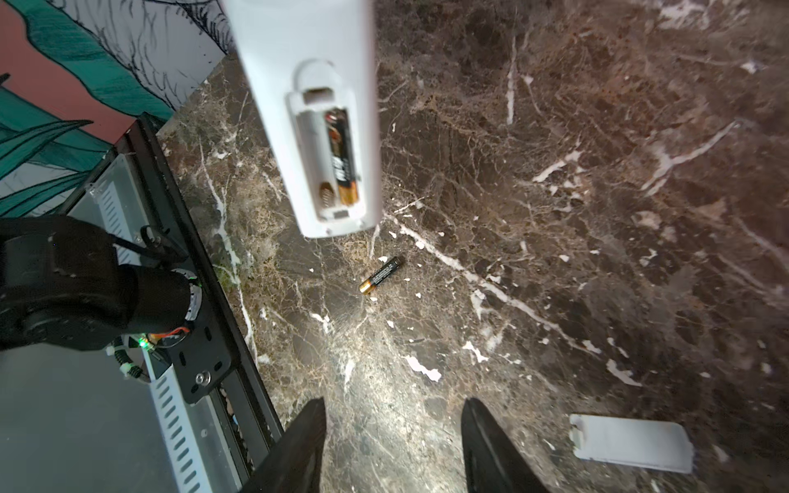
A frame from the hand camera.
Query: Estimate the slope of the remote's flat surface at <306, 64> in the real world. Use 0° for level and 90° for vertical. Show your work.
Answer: Normal (right, down, forward): x=0.26, y=0.70, z=-0.66
Up: x=-0.30, y=-0.24, z=-0.92
Result: 69°
